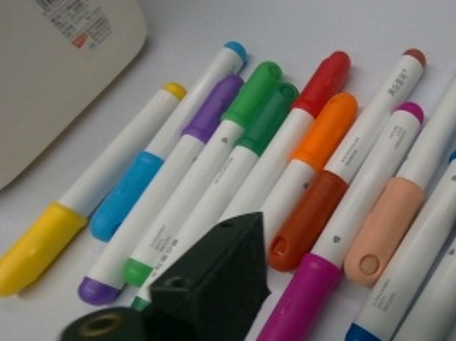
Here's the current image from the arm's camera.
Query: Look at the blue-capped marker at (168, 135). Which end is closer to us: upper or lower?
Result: lower
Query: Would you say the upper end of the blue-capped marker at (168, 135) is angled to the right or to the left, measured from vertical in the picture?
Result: right
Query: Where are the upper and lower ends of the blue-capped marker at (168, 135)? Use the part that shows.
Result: (237, 41) and (93, 237)
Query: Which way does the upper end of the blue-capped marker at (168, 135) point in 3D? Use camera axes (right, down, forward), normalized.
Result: x=0.48, y=-0.81, z=0.34
